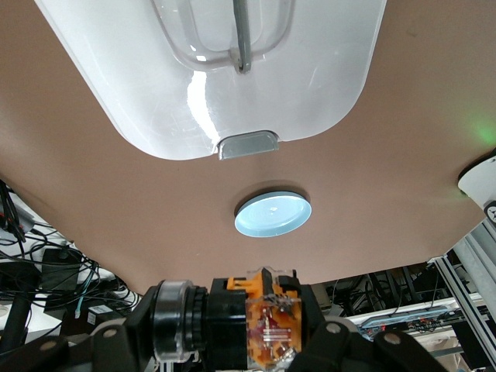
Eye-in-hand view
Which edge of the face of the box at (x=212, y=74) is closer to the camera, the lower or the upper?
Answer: Upper
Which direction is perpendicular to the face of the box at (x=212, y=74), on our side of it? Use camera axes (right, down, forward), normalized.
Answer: x=0.16, y=0.79, z=-0.60
